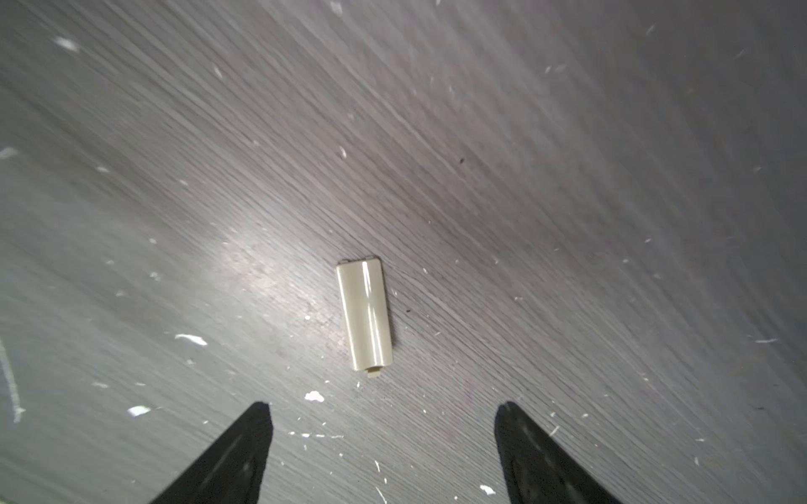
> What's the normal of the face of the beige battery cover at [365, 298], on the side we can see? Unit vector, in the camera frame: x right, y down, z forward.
(0.09, 0.24, -0.97)
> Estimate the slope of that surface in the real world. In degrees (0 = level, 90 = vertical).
2 deg.
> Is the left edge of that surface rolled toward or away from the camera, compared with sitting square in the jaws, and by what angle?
1 deg toward.
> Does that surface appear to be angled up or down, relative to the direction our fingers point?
Up.
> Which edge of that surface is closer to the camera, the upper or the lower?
Upper.
